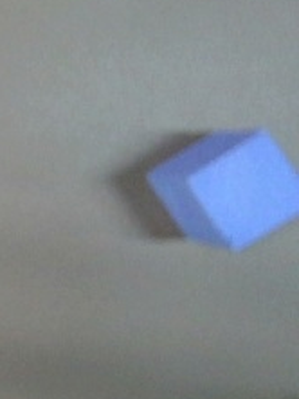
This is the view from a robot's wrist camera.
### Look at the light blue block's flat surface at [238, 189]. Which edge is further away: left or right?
right

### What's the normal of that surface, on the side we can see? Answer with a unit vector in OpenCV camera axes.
x=0.40, y=0.06, z=-0.91

